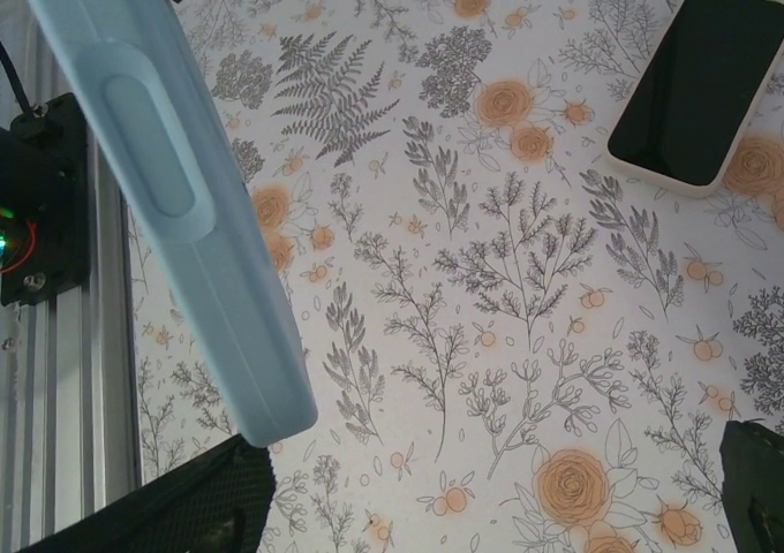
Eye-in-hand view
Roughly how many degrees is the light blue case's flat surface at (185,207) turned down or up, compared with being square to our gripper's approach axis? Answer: up by 17 degrees
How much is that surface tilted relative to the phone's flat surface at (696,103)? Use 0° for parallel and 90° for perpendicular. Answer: 45 degrees
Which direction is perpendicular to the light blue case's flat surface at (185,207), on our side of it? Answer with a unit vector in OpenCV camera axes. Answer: [0.21, 0.12, -0.97]
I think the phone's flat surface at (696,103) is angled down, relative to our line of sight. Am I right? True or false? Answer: false
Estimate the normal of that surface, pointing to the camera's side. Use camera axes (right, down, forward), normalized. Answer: [-0.40, -0.34, -0.85]
